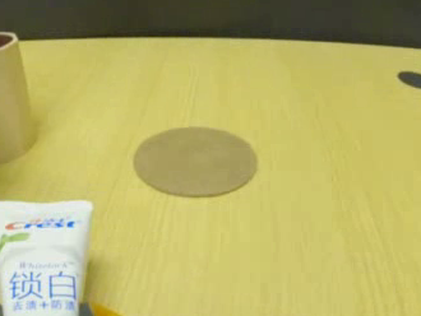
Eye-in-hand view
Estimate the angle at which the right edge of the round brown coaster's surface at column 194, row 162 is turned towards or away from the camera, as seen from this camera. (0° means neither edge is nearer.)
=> 3 degrees away
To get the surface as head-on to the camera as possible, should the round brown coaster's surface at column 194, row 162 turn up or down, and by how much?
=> turn it 53 degrees down
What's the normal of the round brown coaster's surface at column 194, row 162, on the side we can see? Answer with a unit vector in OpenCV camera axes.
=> [0.05, -0.81, -0.59]
